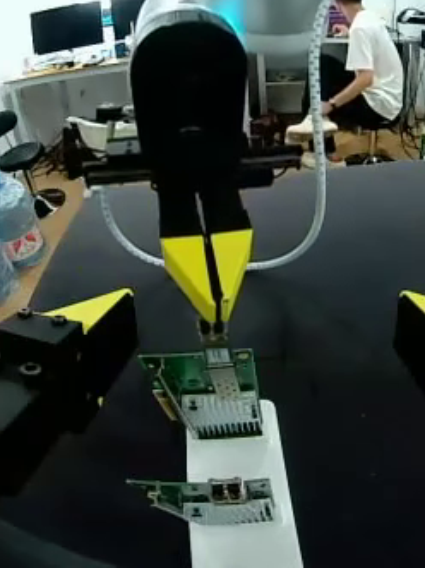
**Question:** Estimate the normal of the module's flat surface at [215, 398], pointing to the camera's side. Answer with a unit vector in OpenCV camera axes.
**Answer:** [-0.03, 0.66, -0.75]

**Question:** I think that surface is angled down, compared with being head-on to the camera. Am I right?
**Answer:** yes

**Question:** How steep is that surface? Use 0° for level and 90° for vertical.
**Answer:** 86 deg

